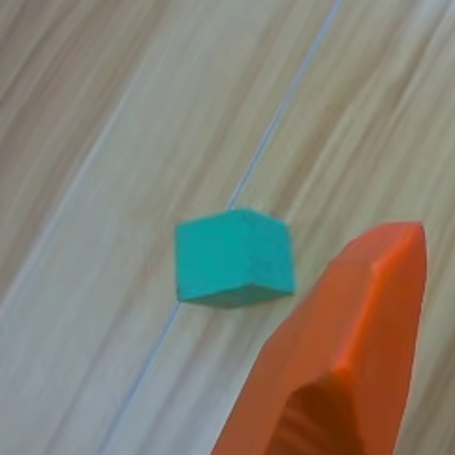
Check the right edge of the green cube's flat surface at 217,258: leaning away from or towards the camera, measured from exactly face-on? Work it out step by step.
Normal (right, down, forward): (-0.57, -0.21, -0.79)
Result: towards the camera
